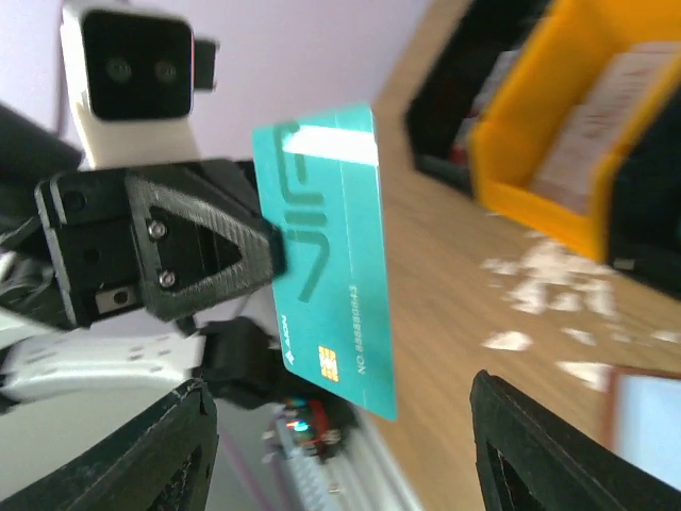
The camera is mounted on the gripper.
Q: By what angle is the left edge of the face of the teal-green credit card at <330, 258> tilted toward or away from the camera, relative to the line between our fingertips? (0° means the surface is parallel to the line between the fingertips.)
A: away from the camera by 46 degrees
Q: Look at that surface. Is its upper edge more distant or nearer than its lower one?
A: nearer
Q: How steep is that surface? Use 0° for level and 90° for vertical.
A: 34 degrees
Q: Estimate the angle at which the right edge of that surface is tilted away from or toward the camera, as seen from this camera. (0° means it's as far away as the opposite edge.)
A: toward the camera by 50 degrees
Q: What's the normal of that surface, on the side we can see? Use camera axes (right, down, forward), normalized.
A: x=-0.73, y=0.23, z=-0.65
